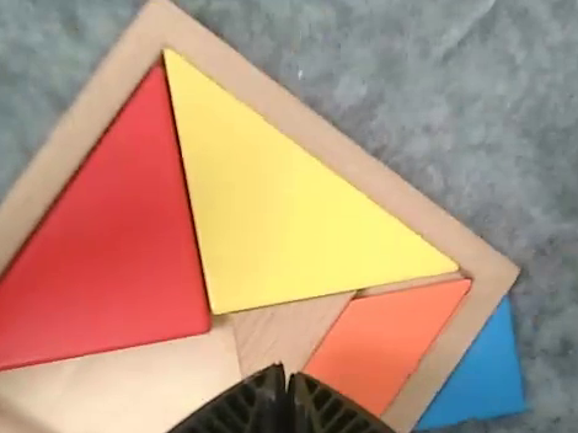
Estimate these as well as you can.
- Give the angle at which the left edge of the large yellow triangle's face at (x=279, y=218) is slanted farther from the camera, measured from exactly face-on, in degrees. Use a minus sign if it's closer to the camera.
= -3
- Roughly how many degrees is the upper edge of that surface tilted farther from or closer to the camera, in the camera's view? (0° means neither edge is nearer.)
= farther by 5 degrees
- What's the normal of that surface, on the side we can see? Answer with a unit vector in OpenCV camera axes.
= [0.06, -0.09, -0.99]
